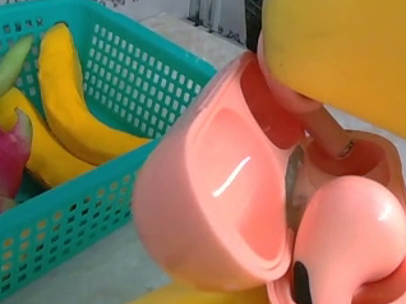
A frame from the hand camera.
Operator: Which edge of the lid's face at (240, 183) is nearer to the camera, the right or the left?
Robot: Left
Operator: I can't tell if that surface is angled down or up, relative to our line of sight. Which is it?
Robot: Up
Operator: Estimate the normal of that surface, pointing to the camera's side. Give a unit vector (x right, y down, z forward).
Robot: [0.78, -0.43, -0.45]
